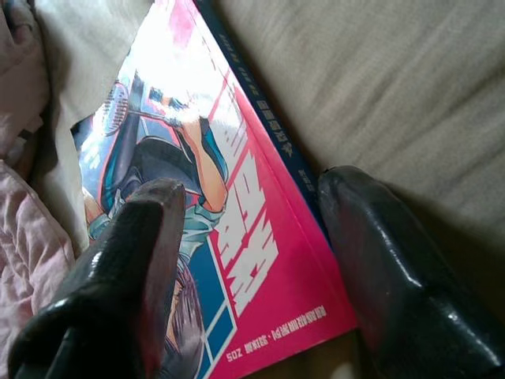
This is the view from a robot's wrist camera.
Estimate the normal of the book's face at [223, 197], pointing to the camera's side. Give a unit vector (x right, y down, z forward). [-0.70, -0.09, -0.71]
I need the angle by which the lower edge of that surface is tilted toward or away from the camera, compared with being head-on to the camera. 7° toward
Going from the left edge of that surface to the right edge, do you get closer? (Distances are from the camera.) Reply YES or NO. YES
